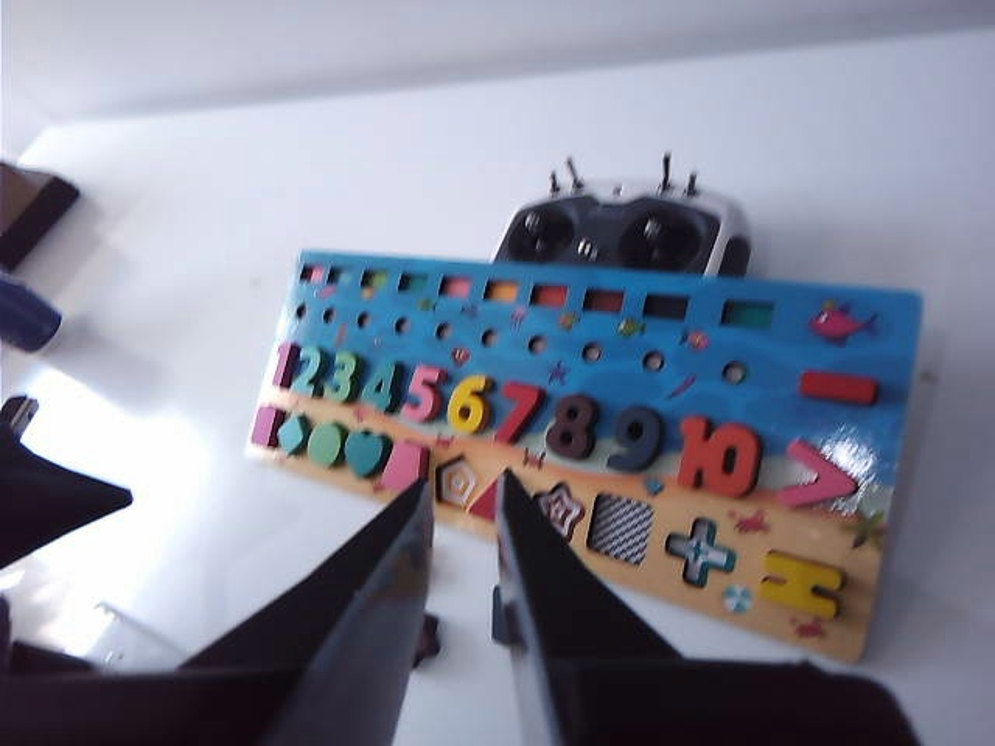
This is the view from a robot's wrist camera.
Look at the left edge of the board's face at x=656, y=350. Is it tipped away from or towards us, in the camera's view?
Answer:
Away
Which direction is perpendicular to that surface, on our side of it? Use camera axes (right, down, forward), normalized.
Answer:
(-0.52, -0.20, -0.83)
